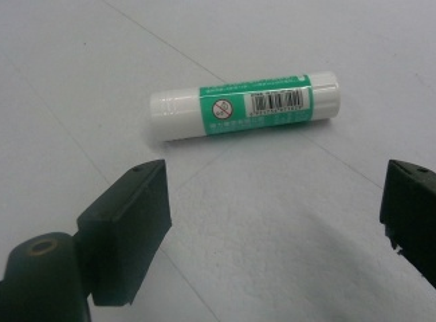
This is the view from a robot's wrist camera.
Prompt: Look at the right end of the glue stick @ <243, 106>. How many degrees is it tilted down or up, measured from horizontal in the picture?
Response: Up by 7°

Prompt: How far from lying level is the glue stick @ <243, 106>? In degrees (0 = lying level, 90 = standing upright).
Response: 0°

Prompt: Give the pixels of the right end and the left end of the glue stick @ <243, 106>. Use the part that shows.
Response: <339, 94> and <147, 119>

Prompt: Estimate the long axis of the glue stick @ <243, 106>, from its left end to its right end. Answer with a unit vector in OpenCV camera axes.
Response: [0.99, -0.13, -0.07]

